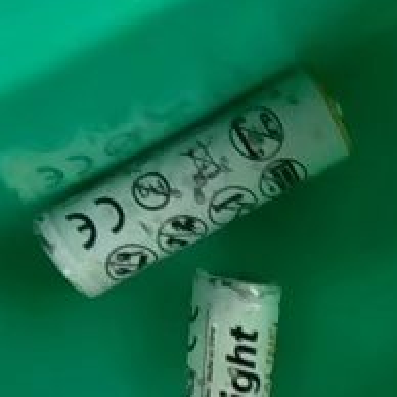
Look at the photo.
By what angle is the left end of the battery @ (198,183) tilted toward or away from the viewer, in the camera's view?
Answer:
4 degrees away from the viewer
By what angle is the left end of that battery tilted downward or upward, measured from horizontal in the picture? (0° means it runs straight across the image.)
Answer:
31 degrees downward
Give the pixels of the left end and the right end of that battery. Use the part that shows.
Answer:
(58,269) and (333,102)
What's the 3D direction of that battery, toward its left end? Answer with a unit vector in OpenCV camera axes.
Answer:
x=-0.84, y=0.54, z=0.07
